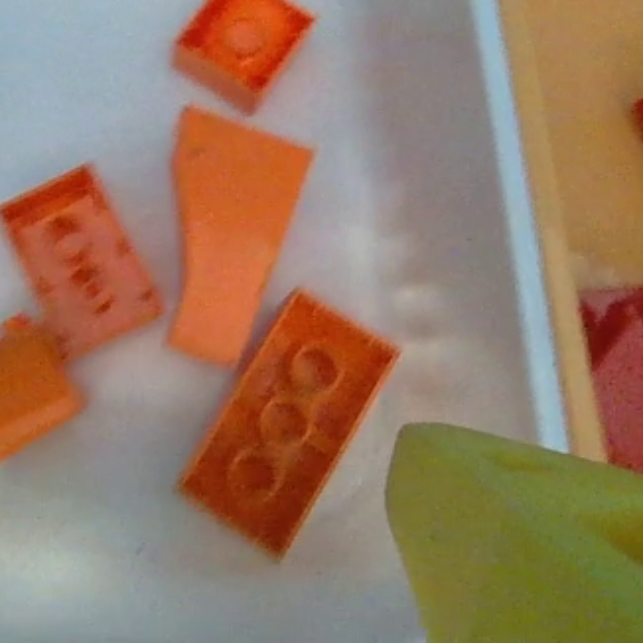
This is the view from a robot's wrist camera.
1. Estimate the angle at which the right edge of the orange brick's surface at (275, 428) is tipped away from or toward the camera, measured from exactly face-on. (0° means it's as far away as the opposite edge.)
7° away from the camera
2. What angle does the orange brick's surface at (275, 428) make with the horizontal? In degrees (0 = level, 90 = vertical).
3°
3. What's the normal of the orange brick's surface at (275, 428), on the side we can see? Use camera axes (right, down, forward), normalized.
[0.17, -0.10, -0.98]
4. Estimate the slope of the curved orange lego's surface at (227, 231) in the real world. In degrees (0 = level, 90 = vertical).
1°
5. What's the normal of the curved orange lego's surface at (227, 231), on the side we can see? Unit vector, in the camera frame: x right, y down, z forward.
[0.23, -0.07, -0.97]
